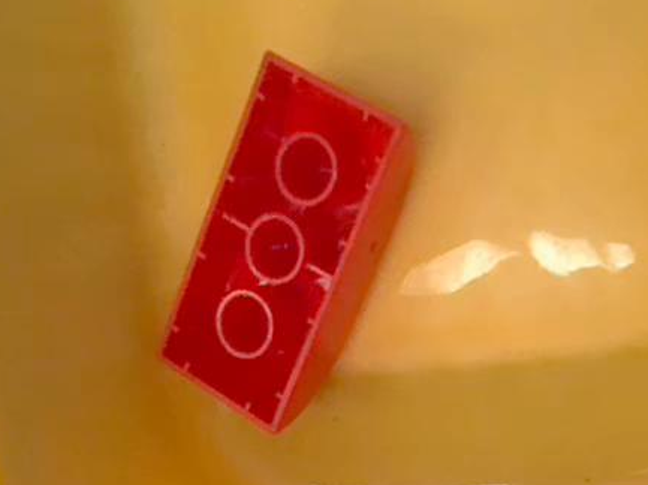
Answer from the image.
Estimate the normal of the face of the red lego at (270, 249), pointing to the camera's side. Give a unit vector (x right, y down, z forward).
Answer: [-0.31, 0.02, -0.95]
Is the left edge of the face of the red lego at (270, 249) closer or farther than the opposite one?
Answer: Farther.
